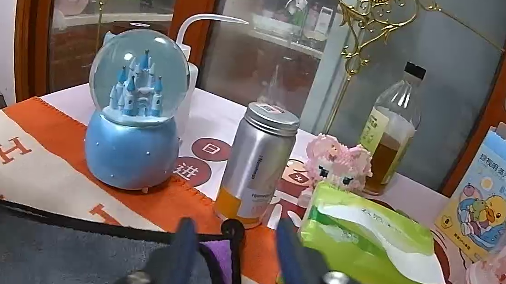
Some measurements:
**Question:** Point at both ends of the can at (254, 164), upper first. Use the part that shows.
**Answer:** (274, 105) and (233, 223)

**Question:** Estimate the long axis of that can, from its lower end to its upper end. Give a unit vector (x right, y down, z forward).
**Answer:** (0.30, -0.91, -0.30)

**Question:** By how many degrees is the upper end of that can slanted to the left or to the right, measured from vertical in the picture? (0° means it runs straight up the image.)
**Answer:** 19° right.

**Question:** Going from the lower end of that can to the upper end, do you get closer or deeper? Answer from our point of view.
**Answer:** Closer.

